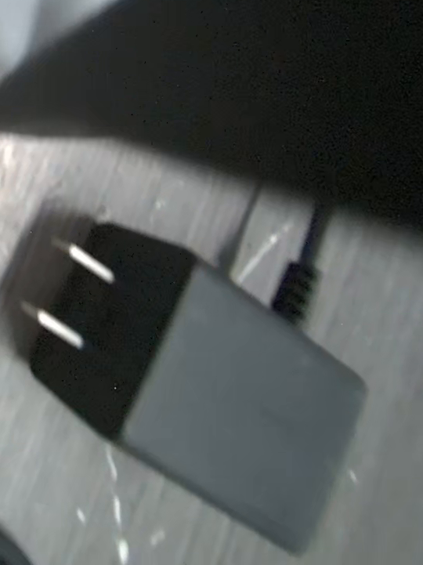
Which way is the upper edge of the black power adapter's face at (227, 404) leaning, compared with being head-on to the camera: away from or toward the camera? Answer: toward
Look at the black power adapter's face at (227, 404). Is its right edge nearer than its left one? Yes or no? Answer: no
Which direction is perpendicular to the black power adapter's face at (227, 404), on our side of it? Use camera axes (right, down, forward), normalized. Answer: x=0.74, y=0.26, z=-0.62
